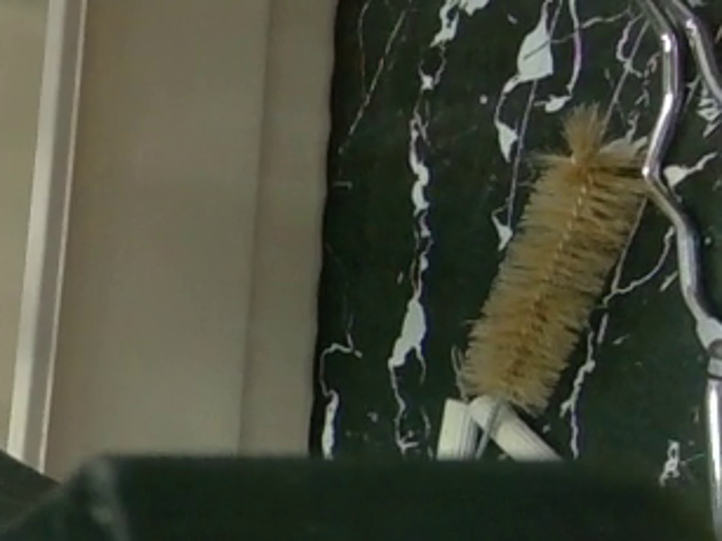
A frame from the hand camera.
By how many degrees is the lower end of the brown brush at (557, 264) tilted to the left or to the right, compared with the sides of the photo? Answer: 25 degrees to the left
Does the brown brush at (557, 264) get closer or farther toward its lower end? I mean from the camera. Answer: Farther
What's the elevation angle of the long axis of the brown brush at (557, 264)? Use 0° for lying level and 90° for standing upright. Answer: 2 degrees
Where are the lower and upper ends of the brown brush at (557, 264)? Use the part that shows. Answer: (492, 407) and (626, 114)
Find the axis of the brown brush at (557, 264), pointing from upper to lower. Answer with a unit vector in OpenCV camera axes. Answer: x=-0.33, y=0.93, z=0.19
